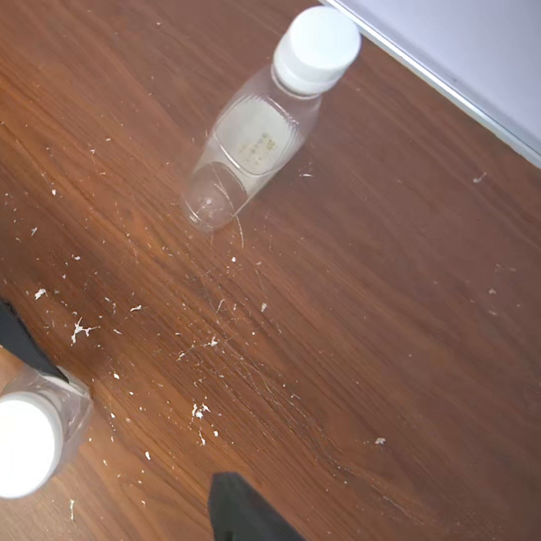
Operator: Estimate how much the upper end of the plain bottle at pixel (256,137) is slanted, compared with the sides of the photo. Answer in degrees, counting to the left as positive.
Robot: -37
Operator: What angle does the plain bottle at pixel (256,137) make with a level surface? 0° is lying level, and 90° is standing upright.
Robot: 86°
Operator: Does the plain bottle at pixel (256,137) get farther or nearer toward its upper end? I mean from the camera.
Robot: Nearer
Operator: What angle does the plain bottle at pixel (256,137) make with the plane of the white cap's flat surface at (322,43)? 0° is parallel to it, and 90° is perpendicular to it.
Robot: 72°
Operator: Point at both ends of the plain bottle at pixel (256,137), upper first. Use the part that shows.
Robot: (347,16) and (191,223)
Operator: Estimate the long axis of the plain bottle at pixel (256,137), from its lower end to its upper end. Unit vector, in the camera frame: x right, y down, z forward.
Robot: (0.52, -0.34, -0.78)
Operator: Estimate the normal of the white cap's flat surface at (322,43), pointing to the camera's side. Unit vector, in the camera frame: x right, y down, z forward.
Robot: (0.35, -0.13, -0.93)
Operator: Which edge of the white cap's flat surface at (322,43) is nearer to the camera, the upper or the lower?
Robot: Lower
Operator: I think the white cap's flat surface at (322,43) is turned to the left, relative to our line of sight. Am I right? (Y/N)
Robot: N
